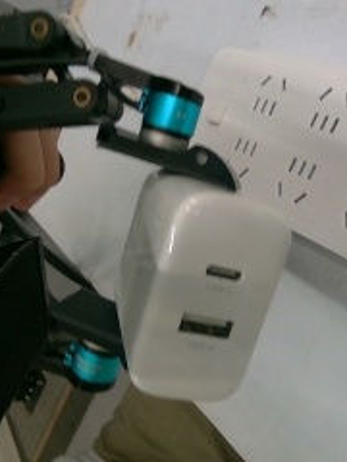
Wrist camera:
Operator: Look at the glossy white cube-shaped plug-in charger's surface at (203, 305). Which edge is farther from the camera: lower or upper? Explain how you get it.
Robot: Normal (right, down, forward): [0.13, 0.22, -0.97]
Result: lower
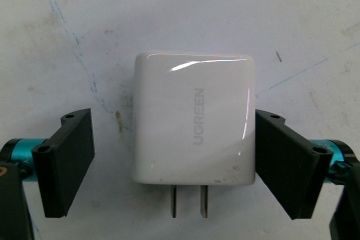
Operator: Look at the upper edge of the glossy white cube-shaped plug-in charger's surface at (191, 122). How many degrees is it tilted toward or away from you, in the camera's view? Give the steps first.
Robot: Normal (right, down, forward): [0.16, -0.05, -0.99]
Result: away by 2°
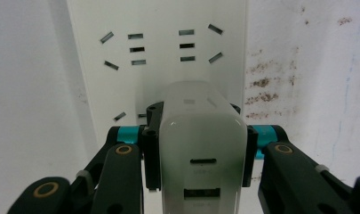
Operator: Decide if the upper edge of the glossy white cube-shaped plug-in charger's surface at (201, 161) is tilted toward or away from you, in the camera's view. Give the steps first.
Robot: Normal (right, down, forward): [0.05, 0.30, -0.95]
Result: toward
